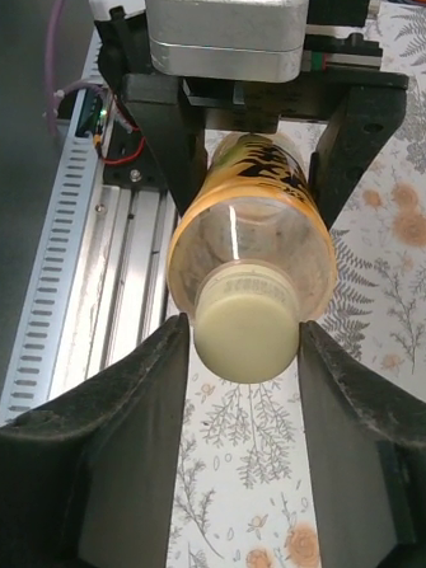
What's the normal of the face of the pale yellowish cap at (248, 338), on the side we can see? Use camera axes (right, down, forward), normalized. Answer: [-0.06, 0.42, -0.90]
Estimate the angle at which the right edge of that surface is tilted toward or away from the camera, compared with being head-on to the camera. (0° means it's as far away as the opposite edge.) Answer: 0 deg.
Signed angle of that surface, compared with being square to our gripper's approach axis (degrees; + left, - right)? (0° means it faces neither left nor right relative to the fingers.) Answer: 0
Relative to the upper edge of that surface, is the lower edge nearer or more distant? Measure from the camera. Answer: More distant.
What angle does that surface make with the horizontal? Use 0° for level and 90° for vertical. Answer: 48 deg.
